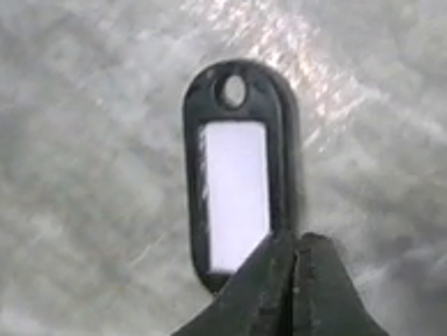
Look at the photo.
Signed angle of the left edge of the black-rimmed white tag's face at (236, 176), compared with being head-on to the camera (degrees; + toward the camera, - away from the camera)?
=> -25
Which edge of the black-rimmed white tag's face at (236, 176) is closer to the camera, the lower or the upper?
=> the upper edge
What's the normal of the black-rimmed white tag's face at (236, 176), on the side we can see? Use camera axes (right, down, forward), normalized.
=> (-0.43, 0.17, -0.89)
